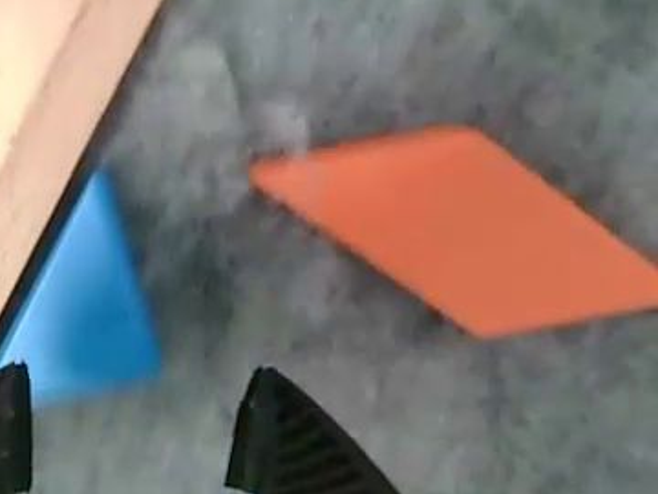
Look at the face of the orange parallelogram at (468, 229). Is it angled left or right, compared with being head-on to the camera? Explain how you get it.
Normal (right, down, forward): (0.26, 0.29, -0.92)
Result: Right.
